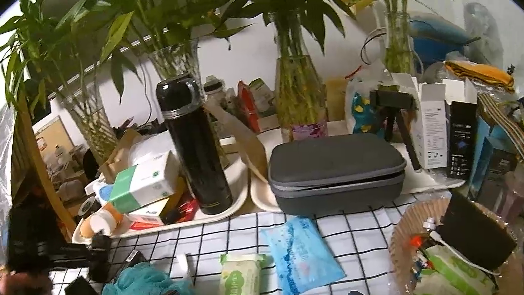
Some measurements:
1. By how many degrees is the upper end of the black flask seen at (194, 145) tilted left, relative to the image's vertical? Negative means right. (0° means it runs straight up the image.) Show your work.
Ends: upper (173, 77); lower (217, 213)
Result: 18
